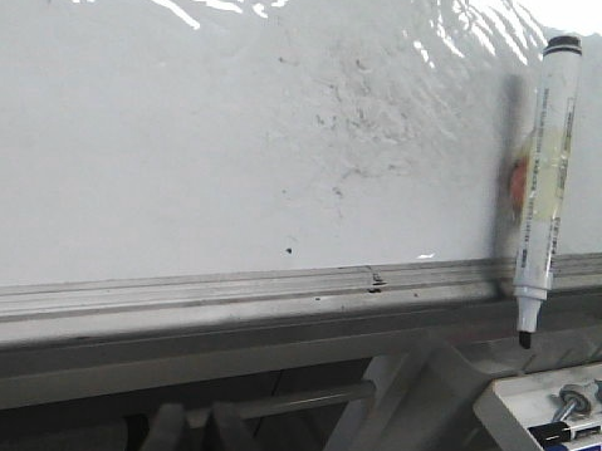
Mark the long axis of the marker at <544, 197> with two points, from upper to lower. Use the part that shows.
<565, 35> and <524, 348>

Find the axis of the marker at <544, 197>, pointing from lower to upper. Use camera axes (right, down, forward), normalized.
[0.16, -0.97, 0.20]

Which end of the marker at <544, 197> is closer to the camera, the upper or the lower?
lower

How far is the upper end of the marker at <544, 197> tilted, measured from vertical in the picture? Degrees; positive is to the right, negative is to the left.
7

